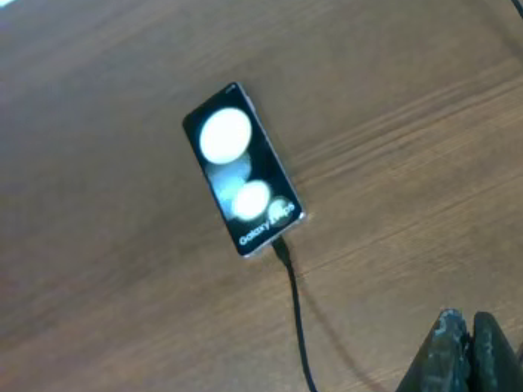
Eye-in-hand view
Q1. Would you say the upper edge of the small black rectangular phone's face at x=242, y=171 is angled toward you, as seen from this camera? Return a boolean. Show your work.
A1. Normal (right, down, forward): [-0.59, -0.20, -0.78]
Result: False

